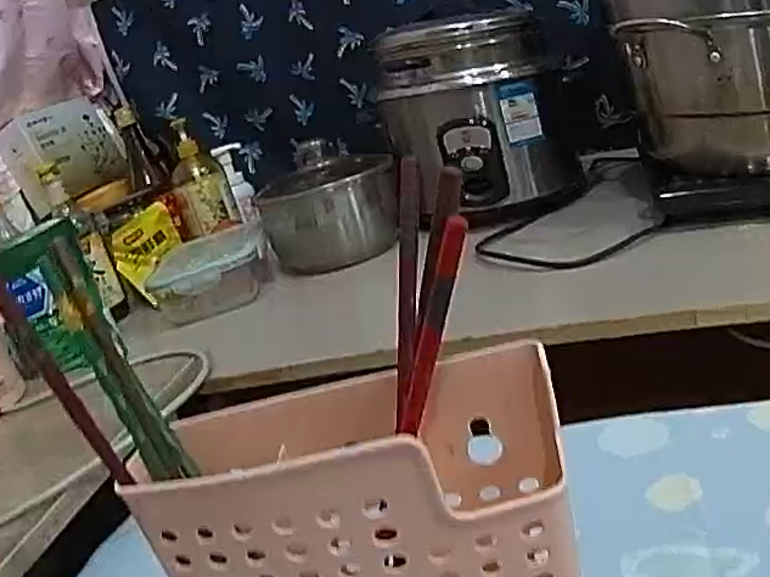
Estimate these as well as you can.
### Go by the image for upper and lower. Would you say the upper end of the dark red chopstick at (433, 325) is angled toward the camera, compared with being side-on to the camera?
yes

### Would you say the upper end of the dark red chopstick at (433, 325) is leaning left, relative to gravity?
no

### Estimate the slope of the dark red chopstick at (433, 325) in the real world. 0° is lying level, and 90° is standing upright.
63 degrees

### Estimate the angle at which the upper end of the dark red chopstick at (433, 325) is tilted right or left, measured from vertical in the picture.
13 degrees right

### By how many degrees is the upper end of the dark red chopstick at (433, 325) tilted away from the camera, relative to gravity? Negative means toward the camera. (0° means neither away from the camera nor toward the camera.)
-2

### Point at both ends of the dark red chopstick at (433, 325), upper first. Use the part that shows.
(459, 215) and (407, 435)

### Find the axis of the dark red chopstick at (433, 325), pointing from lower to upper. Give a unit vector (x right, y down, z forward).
[0.19, -0.93, -0.32]

